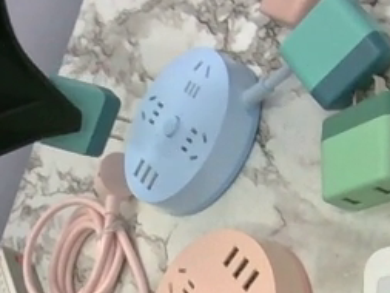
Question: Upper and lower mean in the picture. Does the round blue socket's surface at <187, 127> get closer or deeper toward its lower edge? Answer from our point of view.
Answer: closer

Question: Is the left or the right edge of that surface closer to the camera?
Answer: right

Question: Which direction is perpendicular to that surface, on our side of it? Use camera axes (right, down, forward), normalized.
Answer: (-0.74, -0.34, -0.58)

